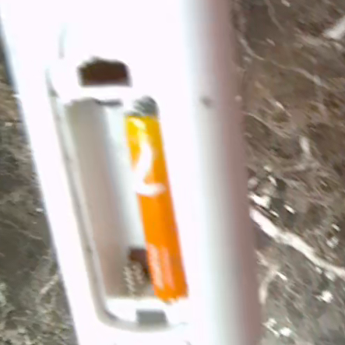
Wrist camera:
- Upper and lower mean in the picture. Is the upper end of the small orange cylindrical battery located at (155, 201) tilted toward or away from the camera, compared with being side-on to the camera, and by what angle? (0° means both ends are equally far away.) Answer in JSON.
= {"direction": "toward", "degrees": 16}
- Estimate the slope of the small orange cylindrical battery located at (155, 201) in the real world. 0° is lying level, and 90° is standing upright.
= 27 degrees
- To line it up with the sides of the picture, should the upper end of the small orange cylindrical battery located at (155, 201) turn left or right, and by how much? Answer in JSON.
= {"turn": "right", "degrees": 8}
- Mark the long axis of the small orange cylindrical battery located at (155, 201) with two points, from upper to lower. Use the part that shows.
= (140, 98) and (170, 301)
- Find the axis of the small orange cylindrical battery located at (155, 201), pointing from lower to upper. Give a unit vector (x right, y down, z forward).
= x=-0.13, y=-0.97, z=-0.22
